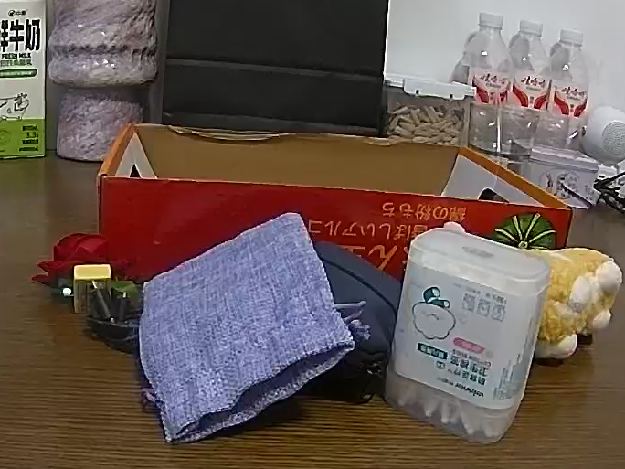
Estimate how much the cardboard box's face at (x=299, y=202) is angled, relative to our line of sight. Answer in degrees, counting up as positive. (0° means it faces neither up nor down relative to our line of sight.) -17
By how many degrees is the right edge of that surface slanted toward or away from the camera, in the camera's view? Away by 9 degrees
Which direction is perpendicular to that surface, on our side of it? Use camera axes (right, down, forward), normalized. x=0.17, y=0.34, z=-0.93
